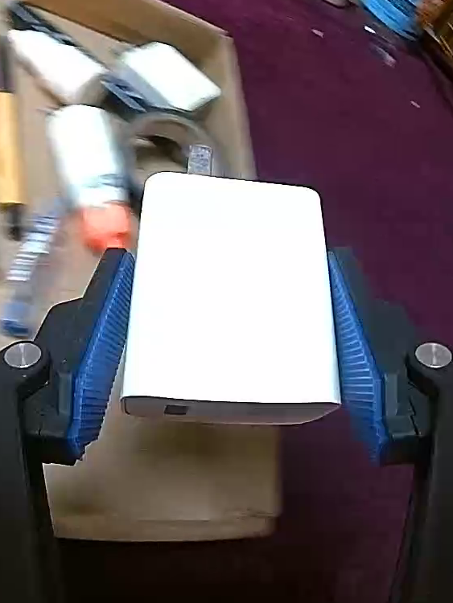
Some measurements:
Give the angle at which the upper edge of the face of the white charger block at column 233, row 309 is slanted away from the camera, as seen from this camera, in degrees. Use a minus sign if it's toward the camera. 18
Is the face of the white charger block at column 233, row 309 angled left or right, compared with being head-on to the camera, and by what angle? Right by 7°
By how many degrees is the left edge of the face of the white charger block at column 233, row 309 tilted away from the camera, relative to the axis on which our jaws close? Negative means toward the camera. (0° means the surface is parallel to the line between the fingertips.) -5
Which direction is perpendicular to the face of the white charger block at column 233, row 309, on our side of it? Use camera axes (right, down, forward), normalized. (0.10, -0.33, -0.94)
